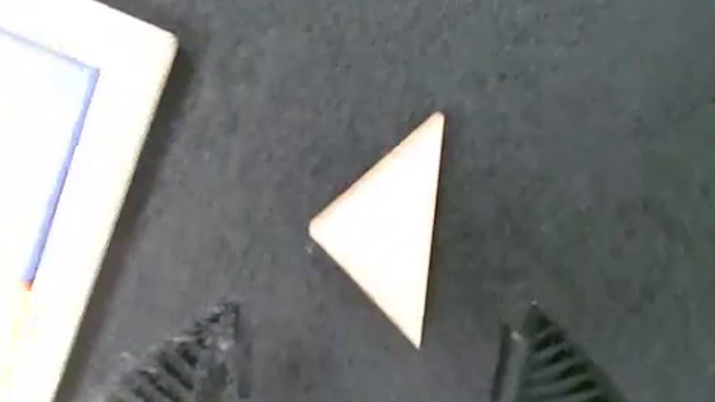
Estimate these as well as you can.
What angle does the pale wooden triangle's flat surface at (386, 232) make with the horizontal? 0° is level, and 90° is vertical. 4°
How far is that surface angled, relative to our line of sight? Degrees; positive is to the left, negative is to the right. -12
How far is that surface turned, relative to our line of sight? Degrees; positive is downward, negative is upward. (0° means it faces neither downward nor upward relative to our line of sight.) 19
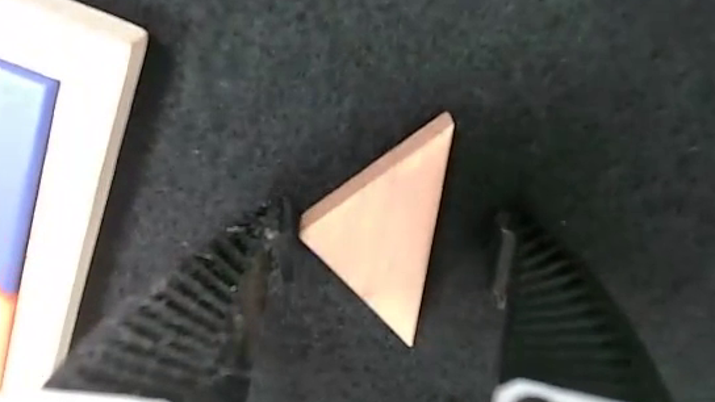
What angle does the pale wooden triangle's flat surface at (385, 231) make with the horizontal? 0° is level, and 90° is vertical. 2°
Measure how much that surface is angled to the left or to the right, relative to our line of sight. to the right by 7°
